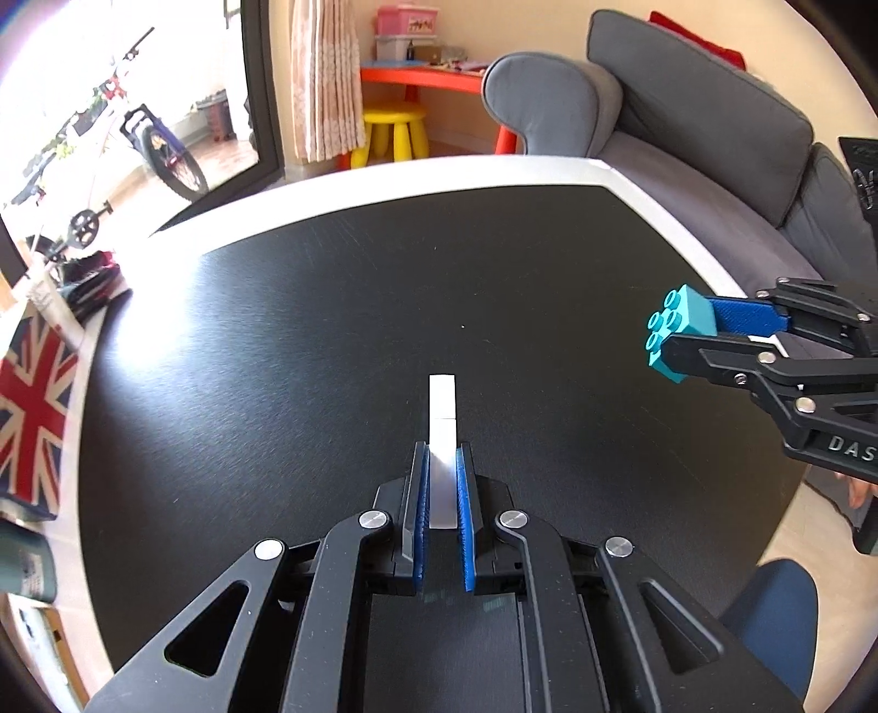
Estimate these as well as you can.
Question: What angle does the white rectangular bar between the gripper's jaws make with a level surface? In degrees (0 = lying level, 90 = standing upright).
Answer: 3 deg

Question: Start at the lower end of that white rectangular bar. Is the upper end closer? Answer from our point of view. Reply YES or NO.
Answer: NO

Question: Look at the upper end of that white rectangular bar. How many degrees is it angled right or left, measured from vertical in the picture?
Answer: 0 deg

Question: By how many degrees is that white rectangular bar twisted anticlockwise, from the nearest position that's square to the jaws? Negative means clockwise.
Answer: 0

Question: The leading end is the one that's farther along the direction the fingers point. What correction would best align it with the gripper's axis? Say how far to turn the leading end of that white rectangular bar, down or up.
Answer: turn it down by 46 deg

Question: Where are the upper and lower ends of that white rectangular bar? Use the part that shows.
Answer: x=442, y=374 and x=442, y=529

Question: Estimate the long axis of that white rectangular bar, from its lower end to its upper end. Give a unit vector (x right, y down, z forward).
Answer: [0.00, -0.85, 0.52]

